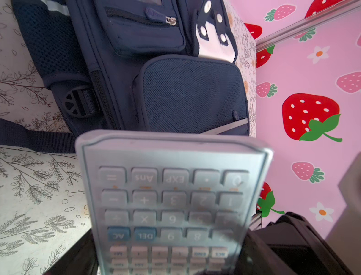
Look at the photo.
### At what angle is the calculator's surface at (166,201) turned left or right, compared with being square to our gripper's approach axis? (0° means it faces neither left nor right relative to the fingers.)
Right by 2 degrees

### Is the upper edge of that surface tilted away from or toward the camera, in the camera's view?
Toward

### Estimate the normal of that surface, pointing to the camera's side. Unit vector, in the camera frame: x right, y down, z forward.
(0.11, 0.32, -0.94)

